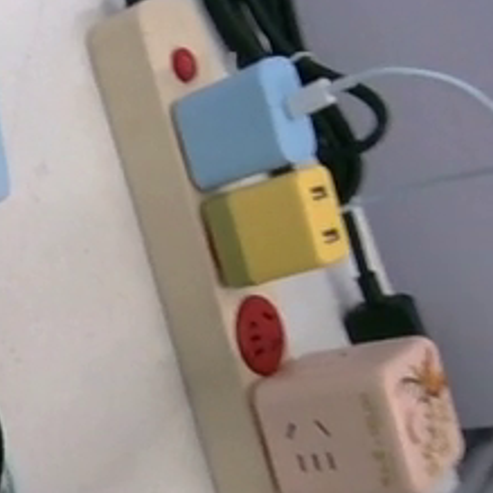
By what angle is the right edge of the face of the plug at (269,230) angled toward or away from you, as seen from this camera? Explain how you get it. Normal (right, down, forward): x=-0.47, y=0.19, z=-0.86
Result: 27 degrees toward
